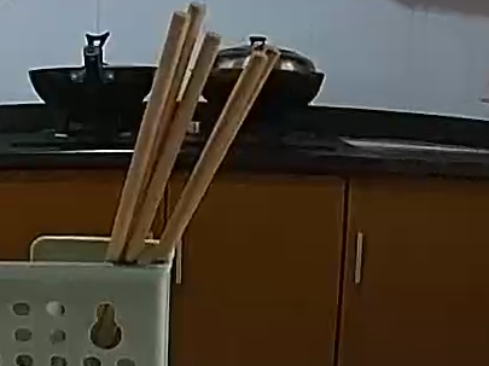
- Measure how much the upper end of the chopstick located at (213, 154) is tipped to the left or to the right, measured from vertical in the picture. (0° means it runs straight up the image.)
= Right by 27 deg.
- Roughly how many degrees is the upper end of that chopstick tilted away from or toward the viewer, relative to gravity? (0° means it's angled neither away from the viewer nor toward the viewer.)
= Toward by 16 deg.
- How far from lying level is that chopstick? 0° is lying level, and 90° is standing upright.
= 62 deg.
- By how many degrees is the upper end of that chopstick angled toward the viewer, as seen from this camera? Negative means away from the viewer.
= 18
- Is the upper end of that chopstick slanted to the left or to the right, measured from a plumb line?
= Right.
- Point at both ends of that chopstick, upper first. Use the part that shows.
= (268, 48) and (159, 261)
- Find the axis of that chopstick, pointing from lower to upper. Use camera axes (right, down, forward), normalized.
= [0.45, -0.84, -0.32]
